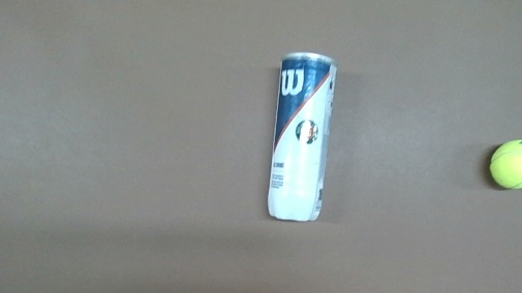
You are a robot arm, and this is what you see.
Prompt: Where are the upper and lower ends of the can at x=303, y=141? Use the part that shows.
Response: x=312, y=53 and x=294, y=221

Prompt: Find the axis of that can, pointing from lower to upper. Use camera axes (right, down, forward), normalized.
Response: [0.10, -0.99, 0.03]

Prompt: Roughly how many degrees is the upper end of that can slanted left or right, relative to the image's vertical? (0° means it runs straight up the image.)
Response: Right by 6 deg.

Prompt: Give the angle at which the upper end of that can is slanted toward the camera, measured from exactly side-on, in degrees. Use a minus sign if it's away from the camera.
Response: -3

